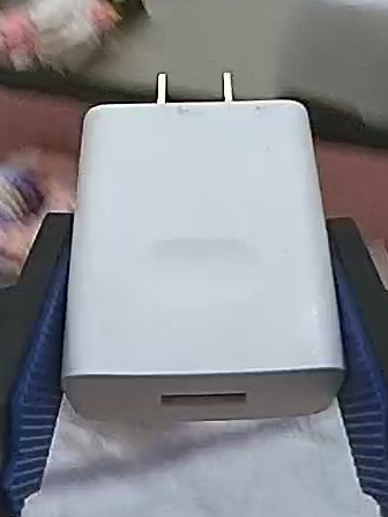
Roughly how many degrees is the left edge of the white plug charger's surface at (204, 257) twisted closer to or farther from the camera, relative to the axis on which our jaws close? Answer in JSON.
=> {"direction": "farther", "degrees": 2}
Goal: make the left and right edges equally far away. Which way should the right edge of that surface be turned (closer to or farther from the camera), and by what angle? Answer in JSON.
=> {"turn": "farther", "degrees": 1}
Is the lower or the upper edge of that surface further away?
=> Upper.
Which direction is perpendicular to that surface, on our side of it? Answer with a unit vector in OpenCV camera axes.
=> [-0.03, -0.50, -0.86]
